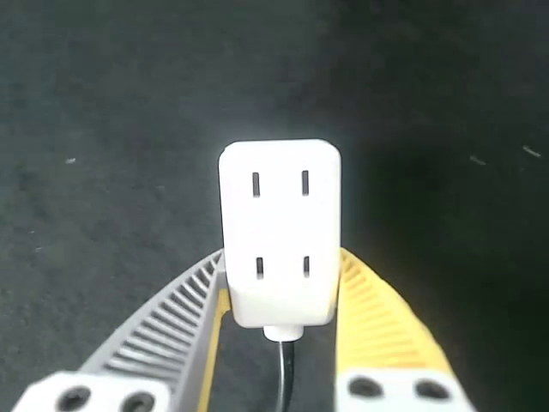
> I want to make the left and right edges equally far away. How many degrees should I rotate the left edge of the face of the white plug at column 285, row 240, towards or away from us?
Turn it 4 degrees away from us
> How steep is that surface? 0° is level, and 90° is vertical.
21 degrees
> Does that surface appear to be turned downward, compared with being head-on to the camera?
Yes
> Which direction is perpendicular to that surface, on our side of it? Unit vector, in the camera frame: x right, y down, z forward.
[0.04, 0.28, -0.96]
